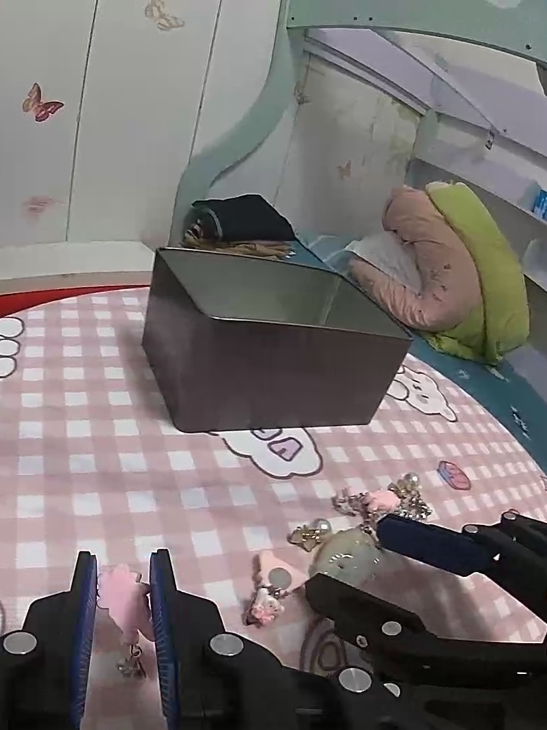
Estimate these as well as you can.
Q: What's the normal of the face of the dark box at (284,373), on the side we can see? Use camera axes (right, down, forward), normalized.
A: (0.42, 0.59, -0.70)
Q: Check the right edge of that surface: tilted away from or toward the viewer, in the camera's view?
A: Away
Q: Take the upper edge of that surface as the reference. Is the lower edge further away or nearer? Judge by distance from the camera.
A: Further away
